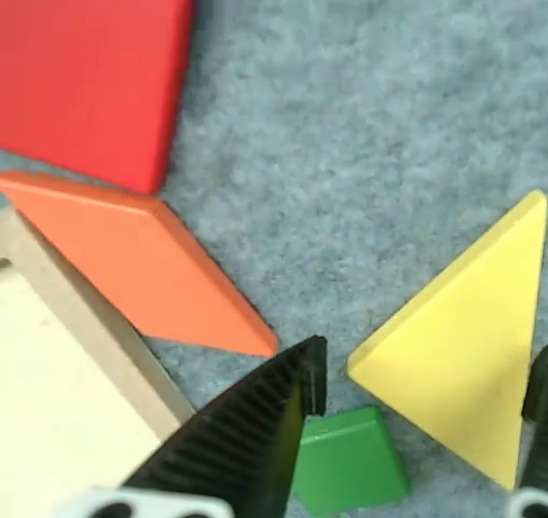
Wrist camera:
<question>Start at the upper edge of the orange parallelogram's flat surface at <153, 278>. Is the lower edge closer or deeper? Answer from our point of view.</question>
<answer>Deeper.</answer>
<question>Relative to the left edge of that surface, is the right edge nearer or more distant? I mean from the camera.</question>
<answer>Nearer.</answer>
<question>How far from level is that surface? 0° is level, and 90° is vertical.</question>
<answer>4°.</answer>
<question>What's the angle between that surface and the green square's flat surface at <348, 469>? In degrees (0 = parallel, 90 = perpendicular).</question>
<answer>5°.</answer>
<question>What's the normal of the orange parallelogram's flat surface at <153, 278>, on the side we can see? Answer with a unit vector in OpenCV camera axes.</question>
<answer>(-0.19, 0.51, -0.84)</answer>
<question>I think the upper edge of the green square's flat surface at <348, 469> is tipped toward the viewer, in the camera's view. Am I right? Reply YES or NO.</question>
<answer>YES</answer>
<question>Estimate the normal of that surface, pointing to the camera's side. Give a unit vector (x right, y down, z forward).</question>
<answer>(-0.20, 0.44, -0.87)</answer>
